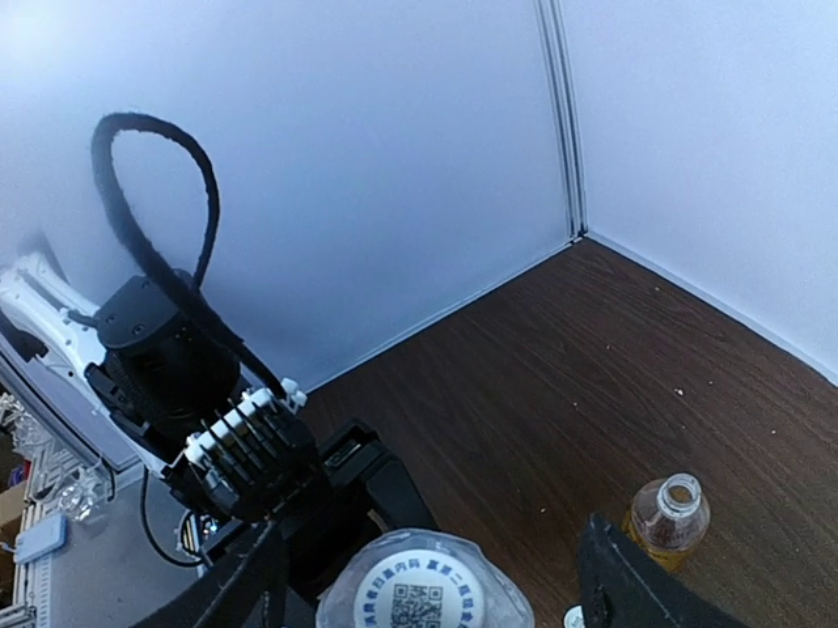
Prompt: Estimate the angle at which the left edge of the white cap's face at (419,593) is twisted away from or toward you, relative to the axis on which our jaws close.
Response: 5 deg away

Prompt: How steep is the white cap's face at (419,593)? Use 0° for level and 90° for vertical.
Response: 15 deg

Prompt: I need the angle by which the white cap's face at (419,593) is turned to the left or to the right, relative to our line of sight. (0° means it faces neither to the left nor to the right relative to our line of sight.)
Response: 7 deg left

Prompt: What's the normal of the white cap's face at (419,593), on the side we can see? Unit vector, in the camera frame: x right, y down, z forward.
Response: x=-0.12, y=-0.60, z=-0.79

